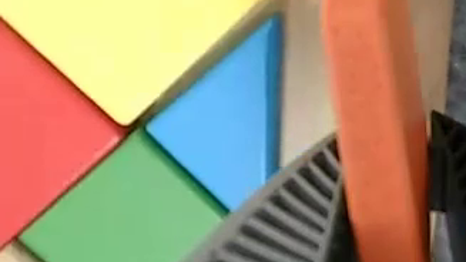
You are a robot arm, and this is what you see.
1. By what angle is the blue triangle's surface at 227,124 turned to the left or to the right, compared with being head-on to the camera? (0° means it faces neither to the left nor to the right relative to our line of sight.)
to the left by 15°
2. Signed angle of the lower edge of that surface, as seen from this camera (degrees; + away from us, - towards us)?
22
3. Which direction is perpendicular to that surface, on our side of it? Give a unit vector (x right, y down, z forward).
[-0.23, 0.37, -0.90]
